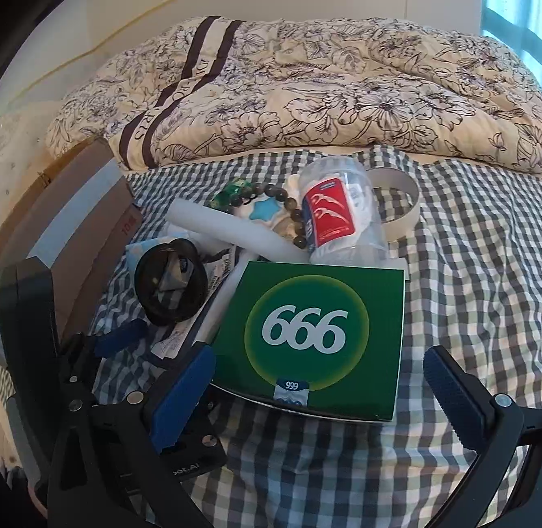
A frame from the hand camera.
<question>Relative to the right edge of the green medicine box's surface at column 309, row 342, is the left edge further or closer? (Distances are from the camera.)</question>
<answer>Further.</answer>
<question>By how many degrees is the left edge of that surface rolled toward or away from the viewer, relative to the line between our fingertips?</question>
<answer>Away from the viewer by 11°.</answer>
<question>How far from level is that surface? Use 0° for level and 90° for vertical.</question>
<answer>6°.</answer>
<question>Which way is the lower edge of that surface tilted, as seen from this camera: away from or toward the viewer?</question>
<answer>Toward the viewer.</answer>
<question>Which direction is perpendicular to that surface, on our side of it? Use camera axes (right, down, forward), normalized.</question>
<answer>(-0.33, -0.60, -0.73)</answer>
